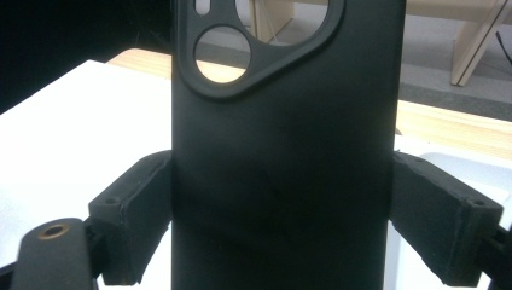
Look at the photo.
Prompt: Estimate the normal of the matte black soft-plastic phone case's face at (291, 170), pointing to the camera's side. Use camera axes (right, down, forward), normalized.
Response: x=-0.02, y=0.14, z=-0.99

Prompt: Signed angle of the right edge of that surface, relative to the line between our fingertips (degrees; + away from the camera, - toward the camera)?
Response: -1

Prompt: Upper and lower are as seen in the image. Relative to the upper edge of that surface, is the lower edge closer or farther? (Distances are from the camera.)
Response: farther

